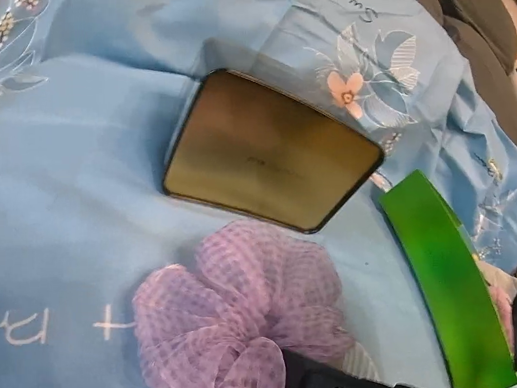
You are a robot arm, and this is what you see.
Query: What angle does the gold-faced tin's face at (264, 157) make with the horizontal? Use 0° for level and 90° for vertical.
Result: 88°
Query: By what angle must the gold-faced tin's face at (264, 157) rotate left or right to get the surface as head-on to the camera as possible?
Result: turn it left by 10°
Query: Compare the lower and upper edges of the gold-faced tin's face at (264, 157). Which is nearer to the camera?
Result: the upper edge
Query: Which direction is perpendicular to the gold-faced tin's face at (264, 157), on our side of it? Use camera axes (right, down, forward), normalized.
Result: (0.13, 0.60, -0.79)
